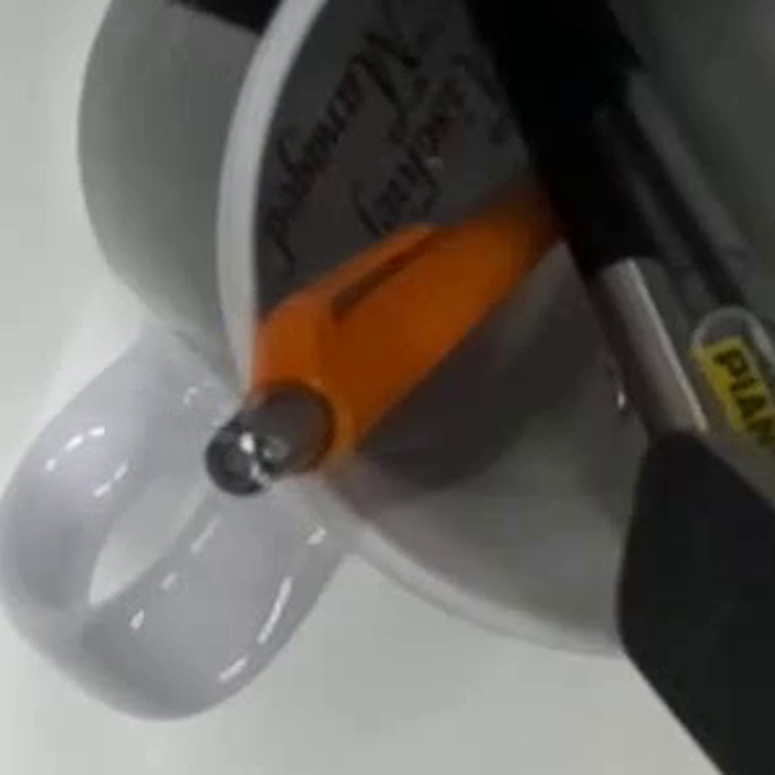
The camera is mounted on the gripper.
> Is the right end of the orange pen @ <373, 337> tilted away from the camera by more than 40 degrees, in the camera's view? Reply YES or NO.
YES
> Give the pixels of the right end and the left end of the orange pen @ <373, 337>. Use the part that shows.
<544, 189> and <211, 477>
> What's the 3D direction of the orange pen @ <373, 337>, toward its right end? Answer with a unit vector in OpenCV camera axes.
(0.35, -0.34, 0.87)
